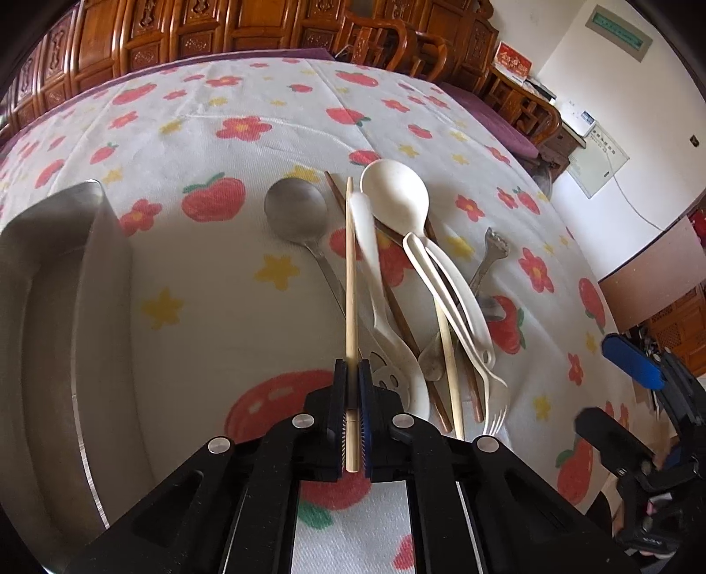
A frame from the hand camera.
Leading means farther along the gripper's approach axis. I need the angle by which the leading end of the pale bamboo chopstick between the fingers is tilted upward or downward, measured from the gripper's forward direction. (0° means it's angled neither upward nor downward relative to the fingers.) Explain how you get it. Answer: Ends: upper (350, 208); lower (353, 472)
Axis, lower to upper (right, down, forward): [-0.02, -0.80, 0.59]
Fingers: [-0.01, -0.22, 0.98]
Result: upward by 41 degrees
